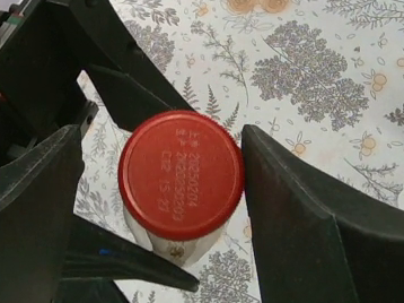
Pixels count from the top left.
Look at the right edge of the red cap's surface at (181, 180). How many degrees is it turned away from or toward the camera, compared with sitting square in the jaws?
2 degrees toward
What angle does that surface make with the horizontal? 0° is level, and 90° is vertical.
29 degrees
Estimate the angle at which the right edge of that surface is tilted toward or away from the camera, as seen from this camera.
0 degrees
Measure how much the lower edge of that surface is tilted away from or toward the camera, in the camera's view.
7 degrees toward
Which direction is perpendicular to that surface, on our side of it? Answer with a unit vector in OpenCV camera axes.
(0.04, -0.18, -0.98)
